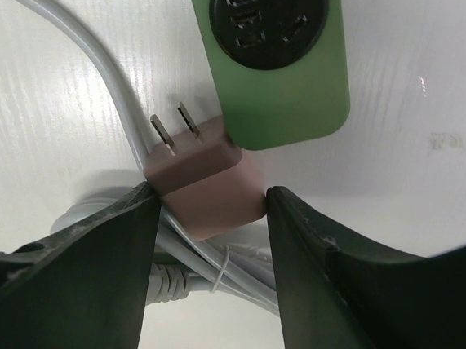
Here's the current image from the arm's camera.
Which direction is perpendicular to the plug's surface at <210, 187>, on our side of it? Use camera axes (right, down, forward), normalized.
x=0.02, y=0.56, z=-0.83
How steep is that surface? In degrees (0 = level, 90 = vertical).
2 degrees
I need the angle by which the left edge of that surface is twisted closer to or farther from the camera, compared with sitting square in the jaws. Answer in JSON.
{"direction": "farther", "degrees": 1}
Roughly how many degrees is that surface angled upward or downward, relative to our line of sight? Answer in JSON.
{"direction": "down", "degrees": 36}
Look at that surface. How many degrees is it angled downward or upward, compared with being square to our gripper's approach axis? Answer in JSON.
{"direction": "up", "degrees": 20}
